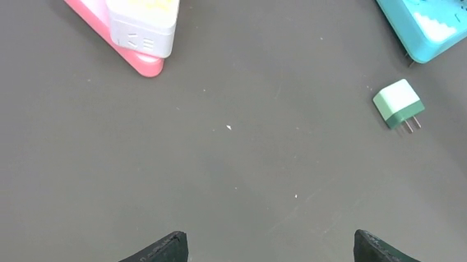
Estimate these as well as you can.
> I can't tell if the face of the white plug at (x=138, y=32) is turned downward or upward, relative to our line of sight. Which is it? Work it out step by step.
Normal (right, down, forward): (-0.14, 0.90, -0.42)
Result: Downward.
